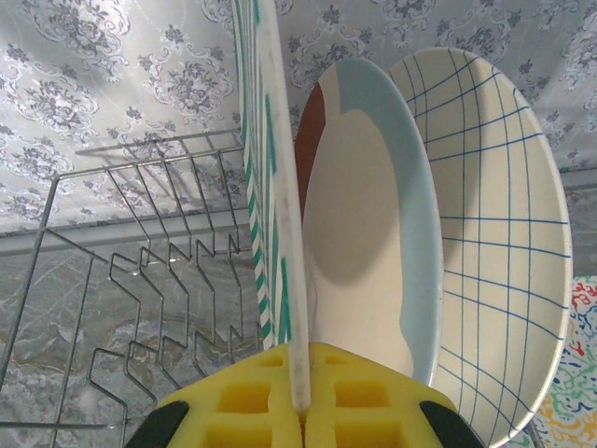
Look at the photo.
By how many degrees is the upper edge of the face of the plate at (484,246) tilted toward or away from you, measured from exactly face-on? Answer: Toward me by 5 degrees
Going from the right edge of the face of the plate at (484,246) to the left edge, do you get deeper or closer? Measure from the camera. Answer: Deeper
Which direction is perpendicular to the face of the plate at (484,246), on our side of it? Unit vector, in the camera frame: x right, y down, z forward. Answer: (-0.97, 0.03, -0.22)
